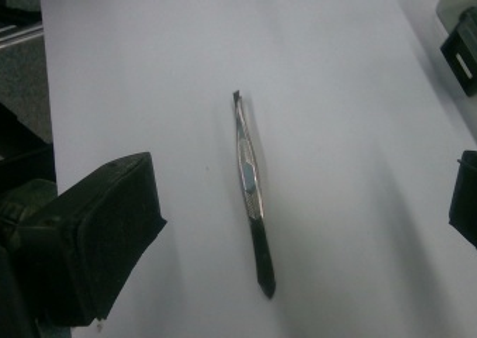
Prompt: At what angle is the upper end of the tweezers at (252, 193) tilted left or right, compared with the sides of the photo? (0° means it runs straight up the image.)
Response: 10° left.

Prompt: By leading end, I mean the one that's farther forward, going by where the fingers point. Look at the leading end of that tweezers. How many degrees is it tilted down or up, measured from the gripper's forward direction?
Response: 53° up.

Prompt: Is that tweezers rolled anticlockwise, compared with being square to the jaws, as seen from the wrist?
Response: Yes.

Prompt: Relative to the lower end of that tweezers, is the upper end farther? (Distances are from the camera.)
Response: Yes.

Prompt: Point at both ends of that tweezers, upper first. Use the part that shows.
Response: (234, 92) and (270, 297)

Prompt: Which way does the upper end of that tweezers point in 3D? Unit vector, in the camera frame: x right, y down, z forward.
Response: x=-0.15, y=-0.92, z=0.35

